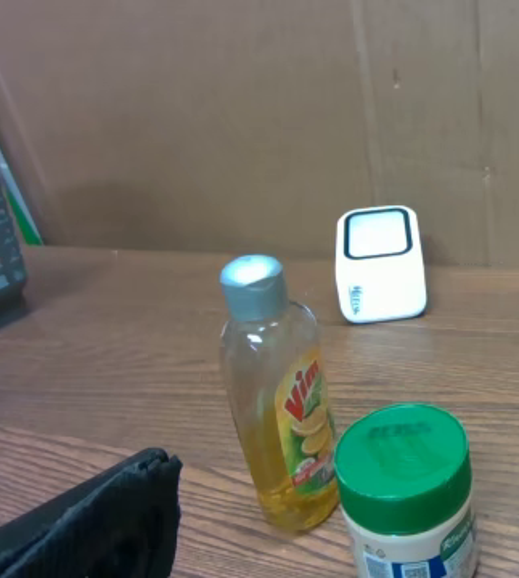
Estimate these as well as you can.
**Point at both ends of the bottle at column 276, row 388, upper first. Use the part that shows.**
column 248, row 255 and column 306, row 529

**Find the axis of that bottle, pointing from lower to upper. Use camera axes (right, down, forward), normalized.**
[-0.19, -0.95, -0.25]

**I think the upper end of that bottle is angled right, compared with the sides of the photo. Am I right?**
no

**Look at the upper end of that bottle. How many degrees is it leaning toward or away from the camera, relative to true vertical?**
7° away

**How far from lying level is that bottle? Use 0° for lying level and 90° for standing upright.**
82°

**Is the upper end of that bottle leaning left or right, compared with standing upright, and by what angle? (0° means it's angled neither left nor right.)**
3° right

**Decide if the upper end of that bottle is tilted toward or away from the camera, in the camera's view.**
toward

